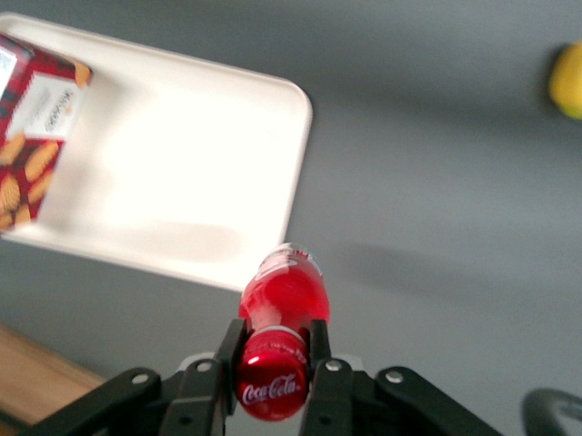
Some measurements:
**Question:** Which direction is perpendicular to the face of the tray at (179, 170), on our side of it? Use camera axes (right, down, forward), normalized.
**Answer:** [-0.03, 0.20, -0.98]

